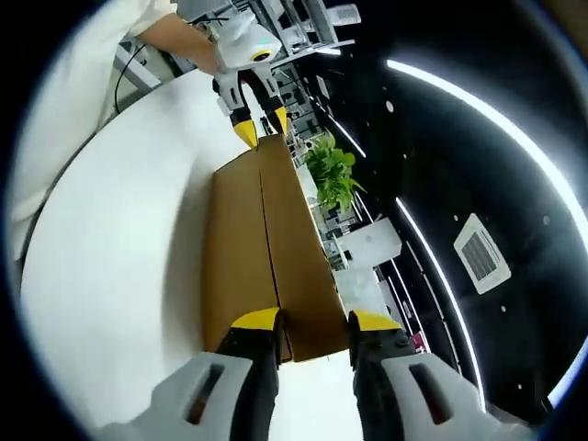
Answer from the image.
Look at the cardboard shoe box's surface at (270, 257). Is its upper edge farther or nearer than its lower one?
farther
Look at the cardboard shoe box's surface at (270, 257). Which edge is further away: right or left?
left
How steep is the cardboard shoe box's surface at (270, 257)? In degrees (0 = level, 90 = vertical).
86 deg
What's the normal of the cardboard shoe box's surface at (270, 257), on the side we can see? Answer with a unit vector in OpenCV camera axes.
x=-0.47, y=-0.51, z=-0.72
